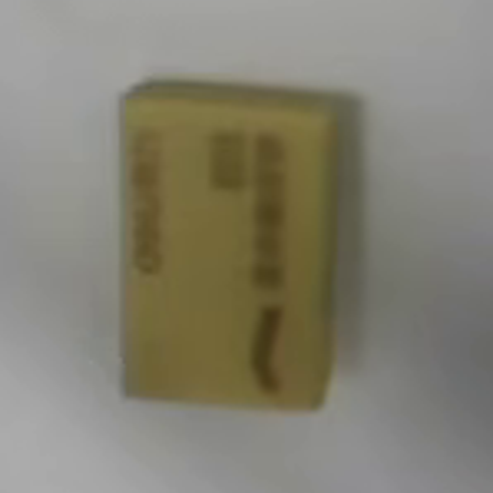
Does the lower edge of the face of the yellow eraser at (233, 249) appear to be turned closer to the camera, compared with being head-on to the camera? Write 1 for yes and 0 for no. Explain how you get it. Normal (right, down, forward): [-0.18, 0.26, -0.95]
Result: 0
